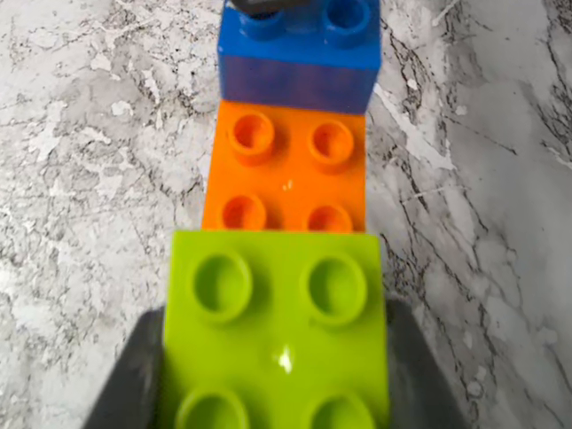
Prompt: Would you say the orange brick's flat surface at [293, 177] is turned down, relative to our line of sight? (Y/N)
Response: N

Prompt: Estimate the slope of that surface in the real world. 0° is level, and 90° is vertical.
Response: 4°

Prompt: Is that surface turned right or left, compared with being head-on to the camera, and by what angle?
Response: 0°

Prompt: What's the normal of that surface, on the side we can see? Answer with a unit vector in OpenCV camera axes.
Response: [-0.01, -0.30, -0.96]

